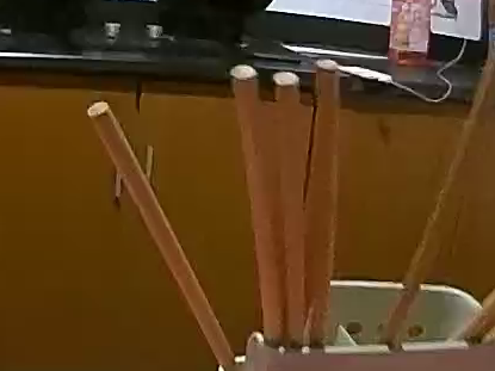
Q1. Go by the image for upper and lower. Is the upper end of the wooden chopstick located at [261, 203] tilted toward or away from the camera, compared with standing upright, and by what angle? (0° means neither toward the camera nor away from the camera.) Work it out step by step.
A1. Ends: upper [243, 64]; lower [273, 343]
Axis, lower to upper (right, down, forward): [-0.10, -0.77, -0.63]
Up: [0.13, -0.96, -0.24]
Result: Toward by 27 degrees

